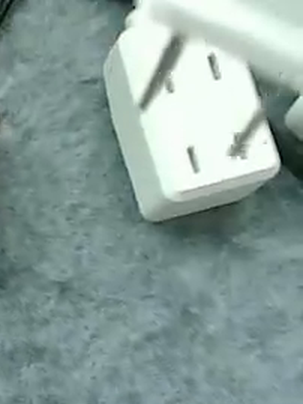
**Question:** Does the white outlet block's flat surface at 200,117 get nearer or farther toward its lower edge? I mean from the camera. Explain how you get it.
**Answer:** Normal (right, down, forward): x=0.26, y=-0.28, z=-0.92
Result: nearer

